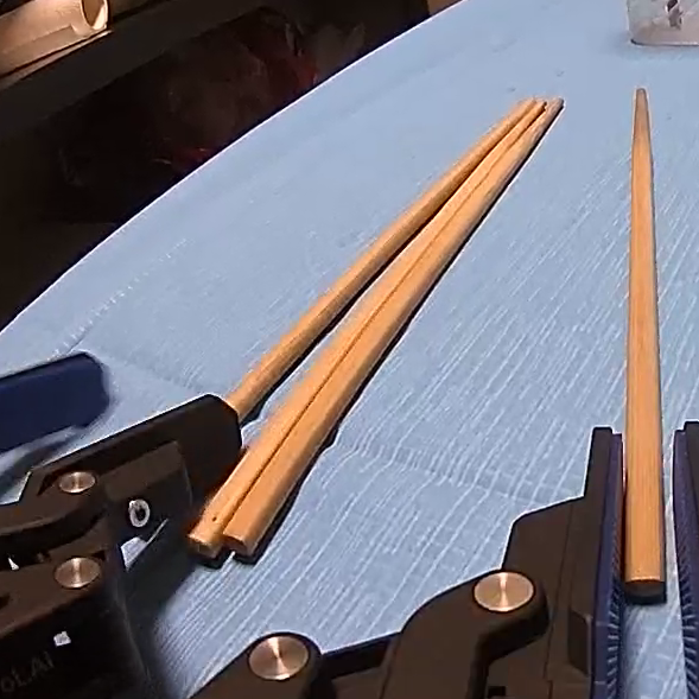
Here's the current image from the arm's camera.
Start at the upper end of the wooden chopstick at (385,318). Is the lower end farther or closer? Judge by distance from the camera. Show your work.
Ends: lower (230,547); upper (556,97)
Axis, upper to lower (right, down, forward): (-0.46, 0.61, -0.65)
Result: closer

